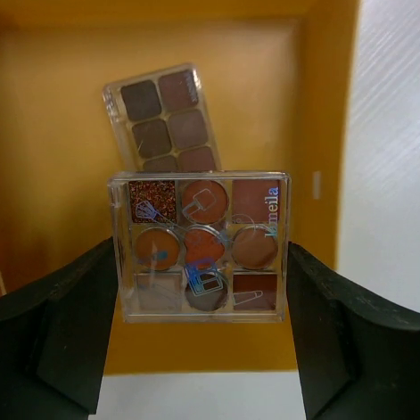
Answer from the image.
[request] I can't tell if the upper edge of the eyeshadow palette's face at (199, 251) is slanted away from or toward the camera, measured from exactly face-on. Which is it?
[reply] toward the camera
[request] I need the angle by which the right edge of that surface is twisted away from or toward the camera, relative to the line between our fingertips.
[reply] 1 degree toward the camera
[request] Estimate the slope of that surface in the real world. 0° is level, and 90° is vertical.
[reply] 3 degrees
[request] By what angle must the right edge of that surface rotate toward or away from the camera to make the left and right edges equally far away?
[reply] turn it 4 degrees away from the camera
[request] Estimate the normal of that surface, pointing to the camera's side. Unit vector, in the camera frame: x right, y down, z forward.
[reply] [-0.04, 0.26, -0.96]
